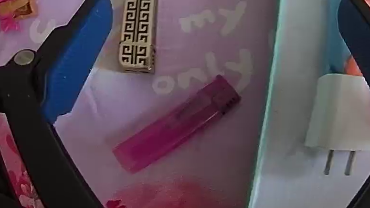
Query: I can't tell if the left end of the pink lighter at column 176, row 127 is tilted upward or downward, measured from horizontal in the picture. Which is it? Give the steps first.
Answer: Ends: left column 119, row 163; right column 231, row 86
Result: Down.
